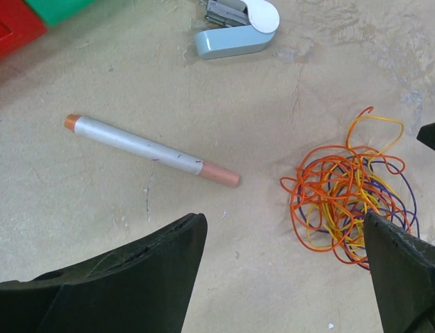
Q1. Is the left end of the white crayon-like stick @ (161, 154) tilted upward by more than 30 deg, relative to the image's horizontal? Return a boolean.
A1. false

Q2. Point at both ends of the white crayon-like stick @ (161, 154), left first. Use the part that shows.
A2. (65, 120) and (239, 181)

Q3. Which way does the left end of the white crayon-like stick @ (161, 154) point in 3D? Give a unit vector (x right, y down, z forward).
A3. (-0.93, -0.35, -0.11)

